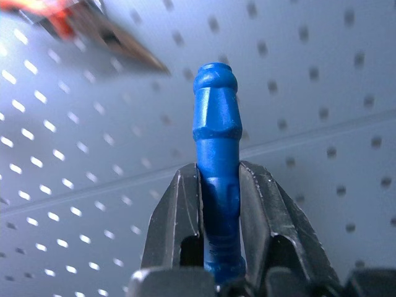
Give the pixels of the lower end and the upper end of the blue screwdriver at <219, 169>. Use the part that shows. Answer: <224, 283> and <214, 62>
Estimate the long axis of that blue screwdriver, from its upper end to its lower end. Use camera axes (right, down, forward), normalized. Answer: (0.04, 0.99, -0.10)
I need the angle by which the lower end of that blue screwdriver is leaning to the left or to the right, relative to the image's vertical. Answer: Right by 2 degrees.
